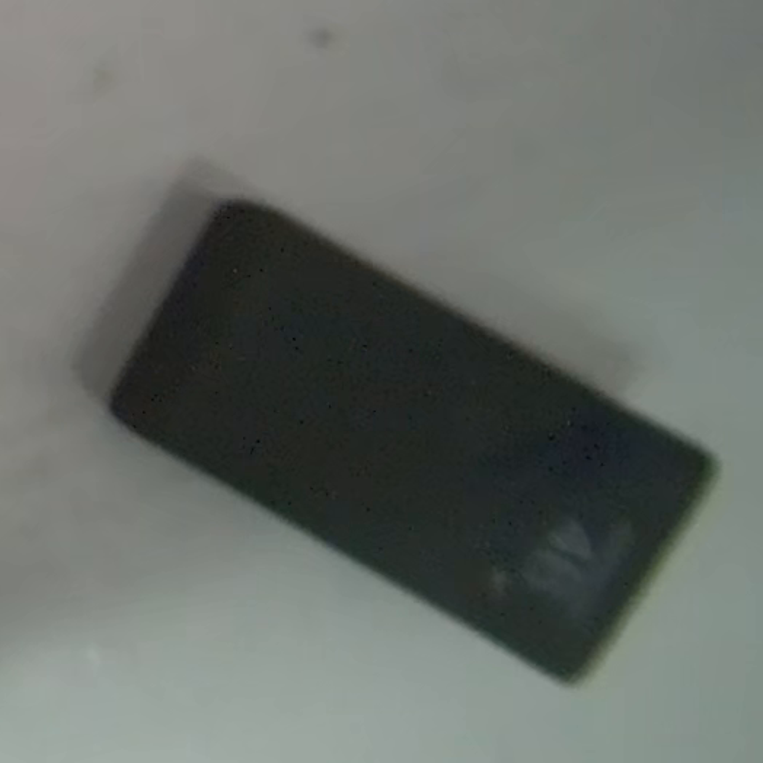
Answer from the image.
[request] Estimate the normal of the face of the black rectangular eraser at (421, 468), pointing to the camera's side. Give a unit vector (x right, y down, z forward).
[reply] x=0.56, y=0.26, z=-0.79
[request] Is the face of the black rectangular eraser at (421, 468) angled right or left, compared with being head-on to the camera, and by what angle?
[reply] Right by 36 deg
